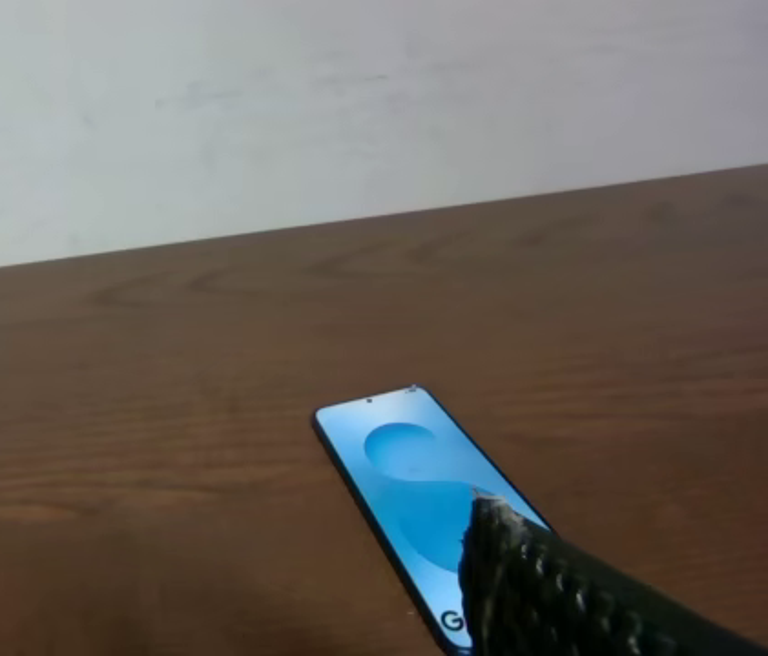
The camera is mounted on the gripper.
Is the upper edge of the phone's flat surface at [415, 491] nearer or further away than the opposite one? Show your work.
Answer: Normal (right, down, forward): x=0.05, y=-0.85, z=-0.53
Result: Further away.
